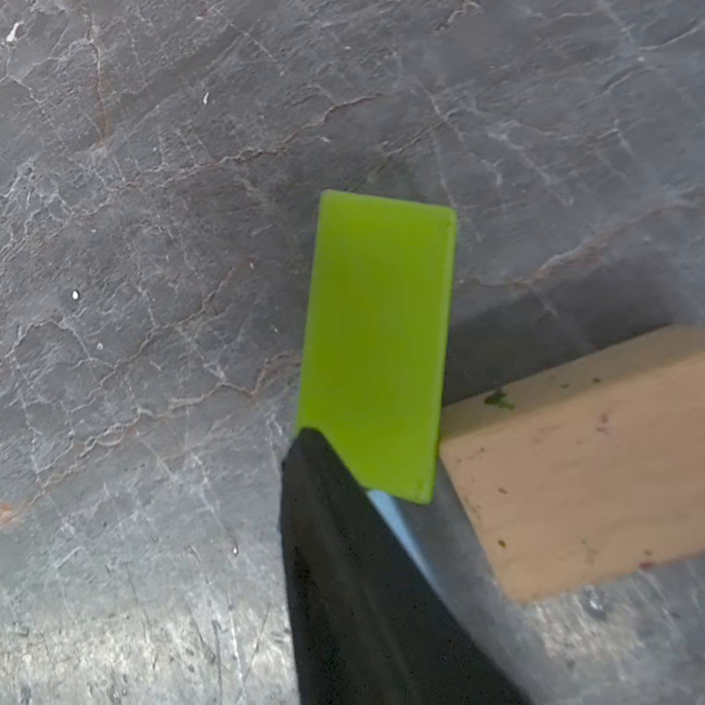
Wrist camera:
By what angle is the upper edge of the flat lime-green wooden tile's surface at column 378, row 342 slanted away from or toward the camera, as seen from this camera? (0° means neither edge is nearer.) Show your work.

Normal (right, down, forward): [-0.02, 0.10, -0.99]
Result: 5 degrees toward

